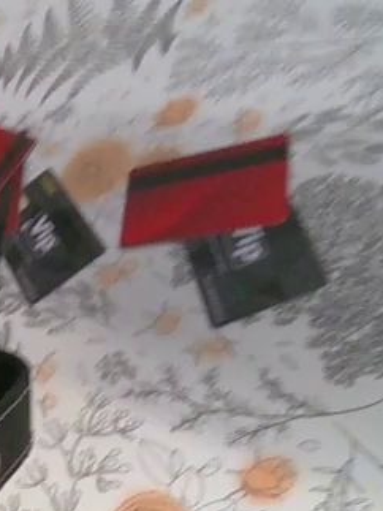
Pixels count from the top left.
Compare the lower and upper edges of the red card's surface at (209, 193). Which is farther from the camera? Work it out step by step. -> Normal (right, down, forward): [-0.31, -0.53, -0.79]
Result: Upper.
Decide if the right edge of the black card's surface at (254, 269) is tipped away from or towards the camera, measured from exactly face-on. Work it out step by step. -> Normal (right, down, forward): [-0.31, -0.52, -0.79]
Result: Towards.
